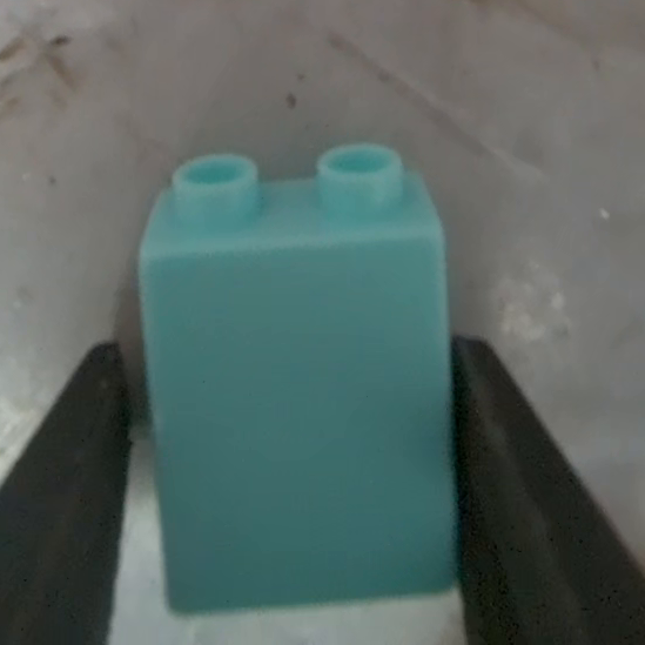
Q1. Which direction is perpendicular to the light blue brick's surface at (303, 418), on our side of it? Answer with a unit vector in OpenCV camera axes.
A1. x=0.05, y=0.47, z=-0.88

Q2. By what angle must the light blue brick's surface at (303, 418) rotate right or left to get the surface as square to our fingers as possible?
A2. turn it left by 2 degrees

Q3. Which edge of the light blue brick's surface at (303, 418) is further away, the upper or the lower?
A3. the lower edge

